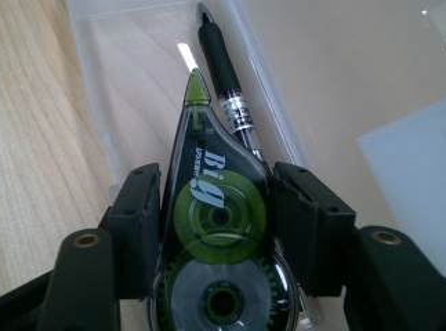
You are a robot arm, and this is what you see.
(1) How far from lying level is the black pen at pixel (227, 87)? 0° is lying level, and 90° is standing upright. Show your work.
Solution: Ends: lower (254, 163); upper (198, 4)
Axis, upper to lower (right, down, forward): x=0.30, y=0.94, z=-0.17
Up: x=0.22, y=-0.30, z=-0.93
Result: 3 degrees
